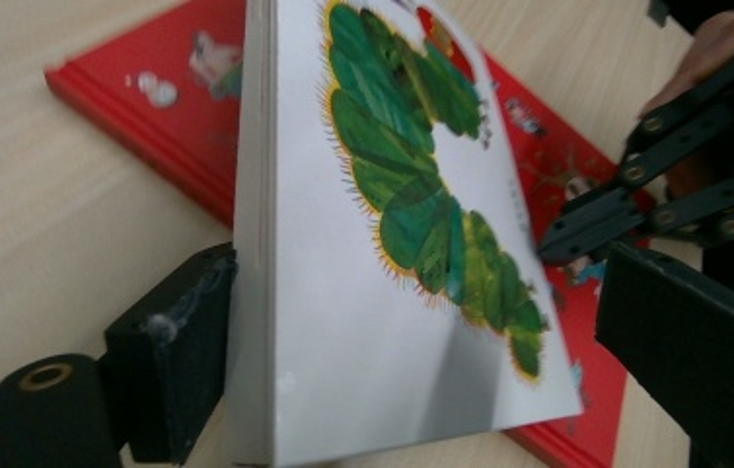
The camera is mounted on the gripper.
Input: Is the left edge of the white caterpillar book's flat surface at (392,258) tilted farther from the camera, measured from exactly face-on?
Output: Nope
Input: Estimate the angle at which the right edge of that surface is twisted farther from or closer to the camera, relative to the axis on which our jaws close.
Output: 44 deg farther
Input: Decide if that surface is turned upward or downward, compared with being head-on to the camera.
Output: Up
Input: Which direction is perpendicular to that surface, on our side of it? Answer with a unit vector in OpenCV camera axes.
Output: [0.66, -0.36, -0.66]
